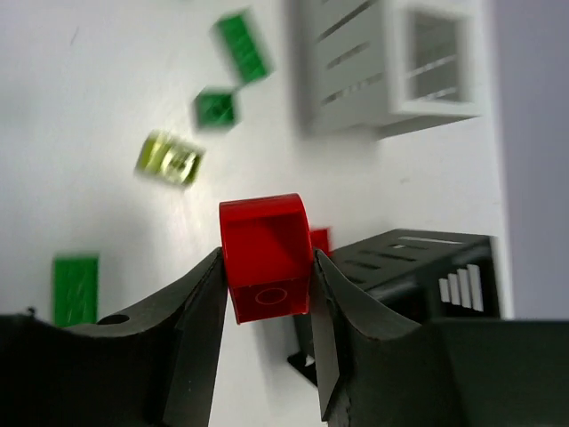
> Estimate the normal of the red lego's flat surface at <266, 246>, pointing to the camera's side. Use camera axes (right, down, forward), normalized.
x=0.08, y=0.05, z=-1.00
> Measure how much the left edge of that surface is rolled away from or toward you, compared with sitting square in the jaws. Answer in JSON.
{"direction": "toward", "degrees": 5}
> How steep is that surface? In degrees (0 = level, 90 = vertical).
22°.
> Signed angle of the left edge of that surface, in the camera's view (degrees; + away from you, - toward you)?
-2
